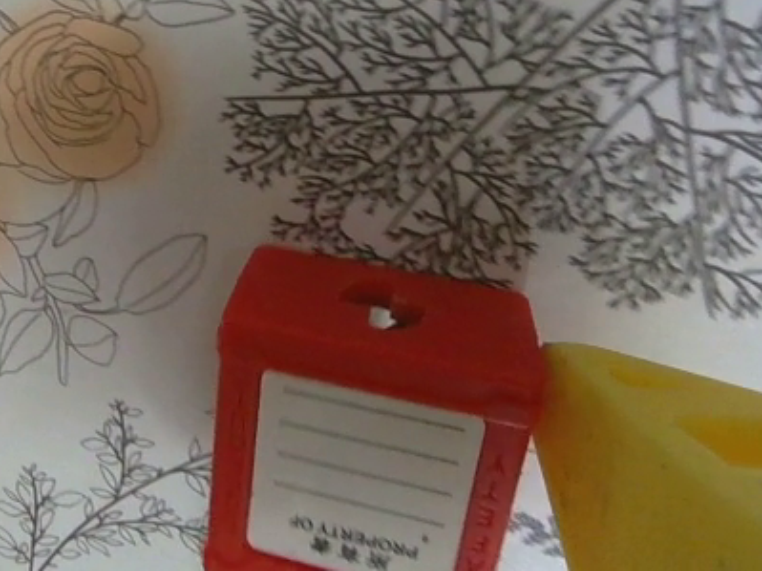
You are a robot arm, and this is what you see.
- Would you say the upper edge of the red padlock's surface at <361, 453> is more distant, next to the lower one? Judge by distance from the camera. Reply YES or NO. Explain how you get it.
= Normal (right, down, forward): (-0.10, 0.50, -0.86)
Result: NO
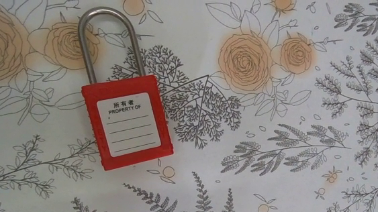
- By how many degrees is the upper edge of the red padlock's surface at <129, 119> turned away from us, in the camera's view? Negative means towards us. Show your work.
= Normal (right, down, forward): (0.21, -0.15, -0.97)
Result: 6
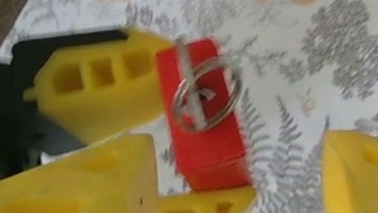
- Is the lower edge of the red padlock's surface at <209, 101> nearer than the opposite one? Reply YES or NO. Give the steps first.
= Normal (right, down, forward): (-0.15, -0.34, -0.93)
Result: YES
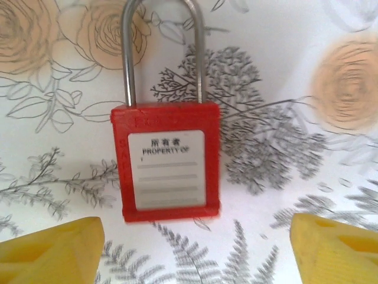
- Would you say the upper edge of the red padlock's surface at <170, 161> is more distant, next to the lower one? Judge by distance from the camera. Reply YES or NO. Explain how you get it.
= Normal (right, down, forward): (0.07, 0.25, -0.97)
Result: NO
